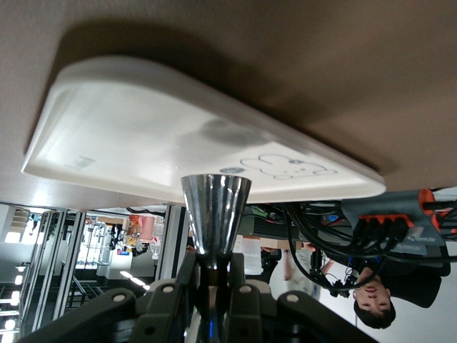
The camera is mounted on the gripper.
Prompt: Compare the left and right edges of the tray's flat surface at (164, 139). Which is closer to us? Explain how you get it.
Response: Normal (right, down, forward): x=-0.10, y=0.98, z=-0.18
Result: The right edge

